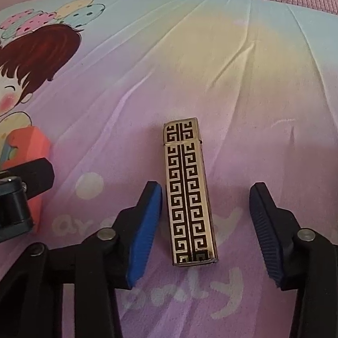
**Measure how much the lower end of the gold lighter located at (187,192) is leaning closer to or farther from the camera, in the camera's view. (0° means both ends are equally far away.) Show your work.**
Ends: lower (195,265); upper (180,118)
Axis, upper to lower (right, down, forward): x=0.05, y=0.90, z=-0.42
Result: 21° closer to the camera.

